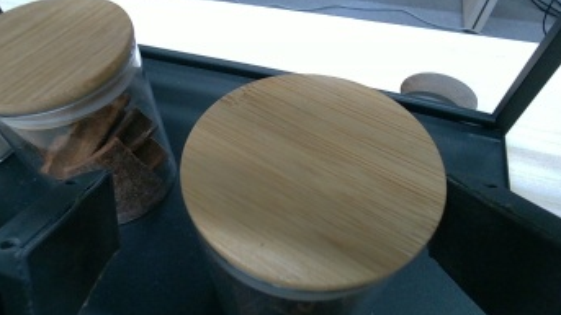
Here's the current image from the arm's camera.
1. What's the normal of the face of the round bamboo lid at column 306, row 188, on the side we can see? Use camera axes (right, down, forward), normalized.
[0.04, -0.60, -0.80]
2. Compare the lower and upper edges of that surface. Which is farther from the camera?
upper
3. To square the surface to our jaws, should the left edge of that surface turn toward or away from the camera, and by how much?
turn it toward the camera by 4 degrees
